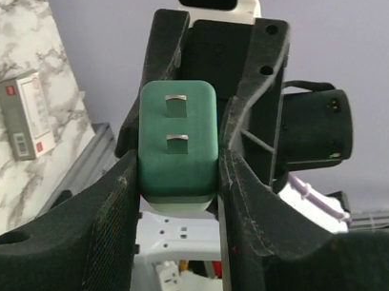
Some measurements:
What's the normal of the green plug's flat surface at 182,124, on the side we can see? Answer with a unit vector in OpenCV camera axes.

(0.01, -0.29, -0.96)

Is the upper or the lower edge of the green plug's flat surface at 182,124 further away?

The upper edge

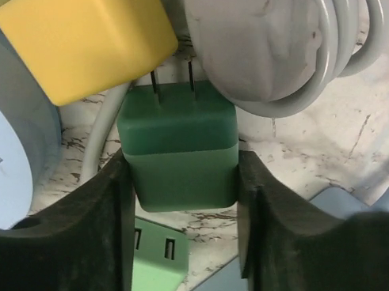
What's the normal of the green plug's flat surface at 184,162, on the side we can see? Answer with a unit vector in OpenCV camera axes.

(0.01, 0.58, -0.81)

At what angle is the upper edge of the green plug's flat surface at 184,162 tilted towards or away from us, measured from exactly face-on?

38 deg towards us

